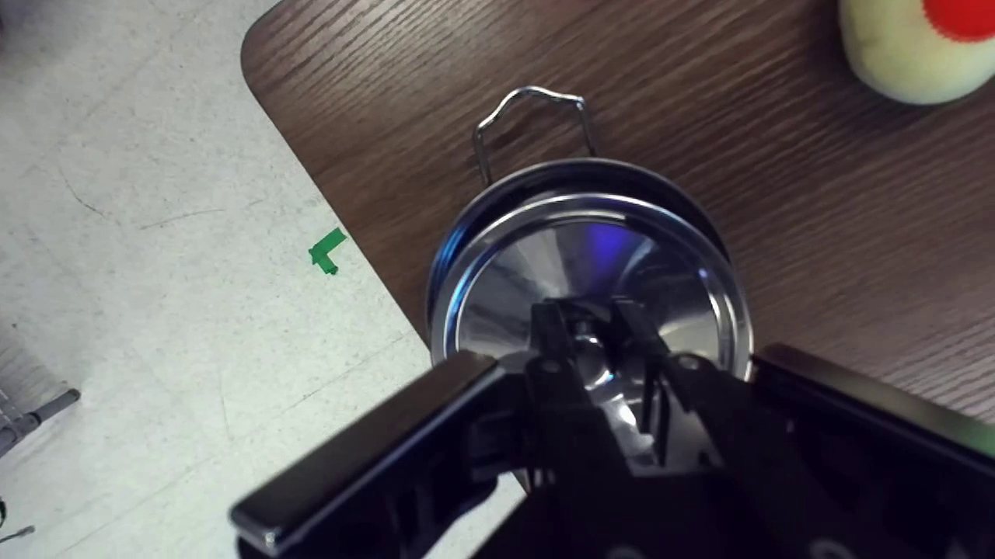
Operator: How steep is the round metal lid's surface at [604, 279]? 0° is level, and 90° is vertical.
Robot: 2°.
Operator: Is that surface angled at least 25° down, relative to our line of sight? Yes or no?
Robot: No.
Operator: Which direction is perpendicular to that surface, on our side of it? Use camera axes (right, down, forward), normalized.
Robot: x=-0.11, y=0.26, z=-0.96
